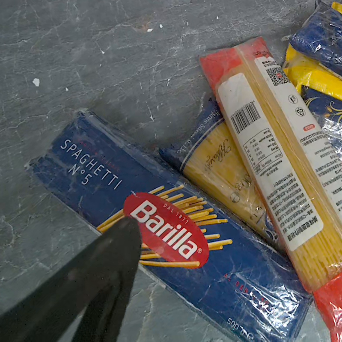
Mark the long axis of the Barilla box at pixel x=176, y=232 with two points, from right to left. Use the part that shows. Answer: x=301, y=328 and x=53, y=136
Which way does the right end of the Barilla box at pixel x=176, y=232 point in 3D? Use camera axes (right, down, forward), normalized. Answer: [0.77, 0.56, -0.30]
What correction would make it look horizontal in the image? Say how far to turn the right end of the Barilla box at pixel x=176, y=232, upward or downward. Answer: Turn it 38° up
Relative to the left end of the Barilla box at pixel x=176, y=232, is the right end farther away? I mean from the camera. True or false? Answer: False
